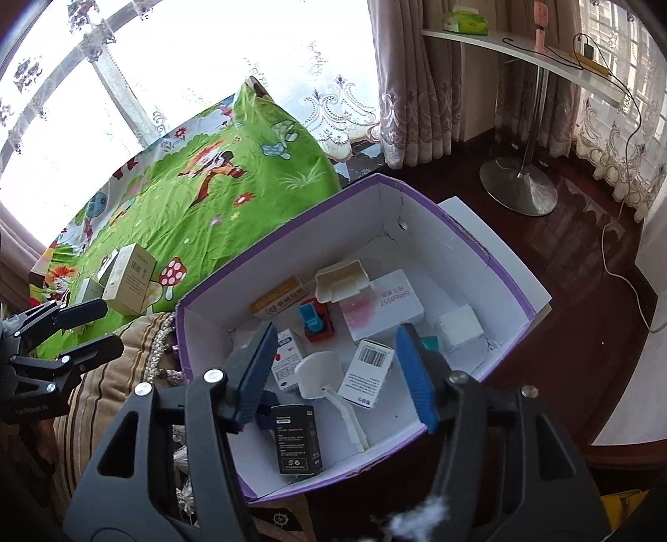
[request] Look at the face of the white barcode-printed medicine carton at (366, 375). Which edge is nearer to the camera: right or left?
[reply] Right.
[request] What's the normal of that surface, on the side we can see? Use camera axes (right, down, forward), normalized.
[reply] x=-0.27, y=-0.50, z=-0.83
